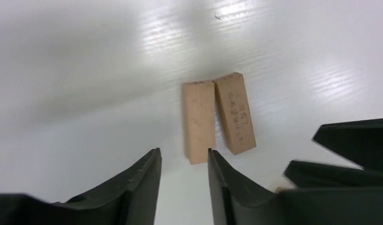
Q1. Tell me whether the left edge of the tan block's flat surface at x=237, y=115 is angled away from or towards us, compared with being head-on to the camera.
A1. towards us

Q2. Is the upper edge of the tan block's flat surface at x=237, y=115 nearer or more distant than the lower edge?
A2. nearer

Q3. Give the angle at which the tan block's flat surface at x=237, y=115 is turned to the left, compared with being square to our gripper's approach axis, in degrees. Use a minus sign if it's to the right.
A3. -18

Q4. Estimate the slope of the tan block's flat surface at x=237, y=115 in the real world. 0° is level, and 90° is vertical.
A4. 1°

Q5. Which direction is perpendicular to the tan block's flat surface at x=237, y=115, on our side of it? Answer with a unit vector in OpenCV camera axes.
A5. [0.27, 0.27, -0.92]

